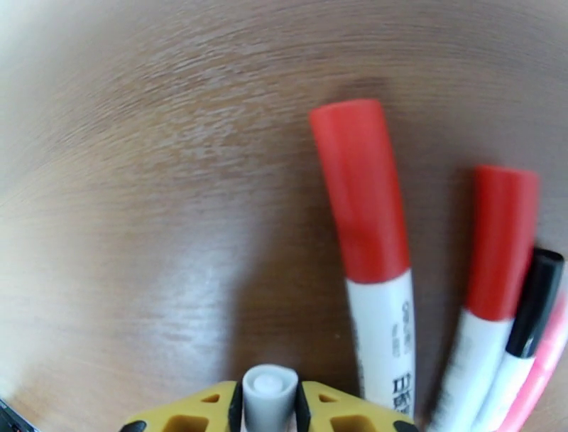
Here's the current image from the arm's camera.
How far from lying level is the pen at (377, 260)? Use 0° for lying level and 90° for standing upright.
0 degrees.
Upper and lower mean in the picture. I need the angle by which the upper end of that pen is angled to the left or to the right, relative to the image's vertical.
To the left by 7 degrees.
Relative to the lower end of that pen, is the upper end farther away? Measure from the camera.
No.
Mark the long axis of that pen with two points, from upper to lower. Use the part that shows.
(346, 101) and (386, 419)
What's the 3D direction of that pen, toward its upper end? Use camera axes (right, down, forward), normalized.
[-0.21, -0.97, -0.14]
